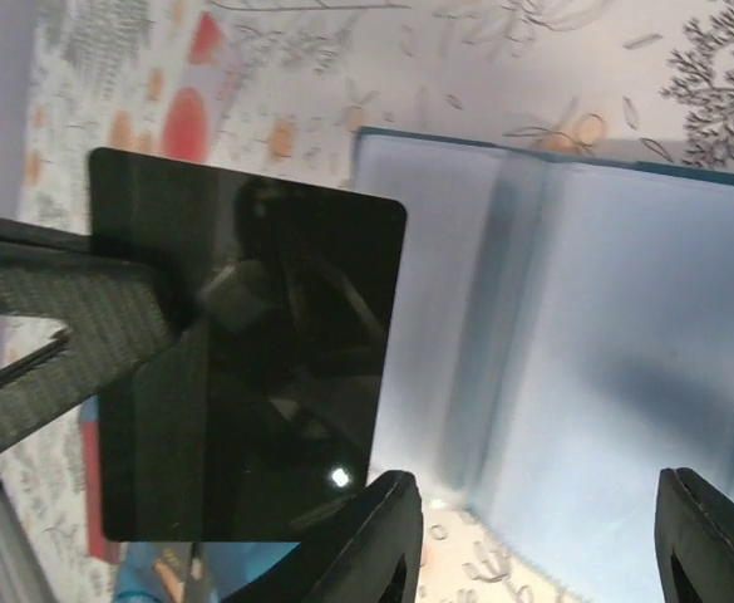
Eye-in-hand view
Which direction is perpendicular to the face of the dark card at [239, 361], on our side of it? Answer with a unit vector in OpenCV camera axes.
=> (-0.06, 0.32, -0.95)
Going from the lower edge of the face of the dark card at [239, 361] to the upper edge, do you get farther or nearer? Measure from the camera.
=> Nearer
